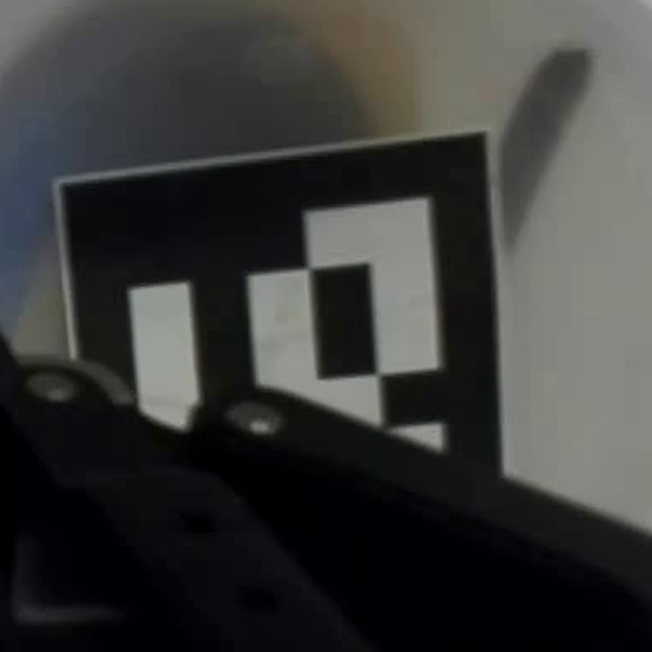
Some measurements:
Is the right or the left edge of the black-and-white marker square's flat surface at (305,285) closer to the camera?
left
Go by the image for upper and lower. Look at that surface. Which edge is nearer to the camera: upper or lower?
upper
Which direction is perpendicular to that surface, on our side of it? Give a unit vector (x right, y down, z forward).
x=0.52, y=0.23, z=-0.82
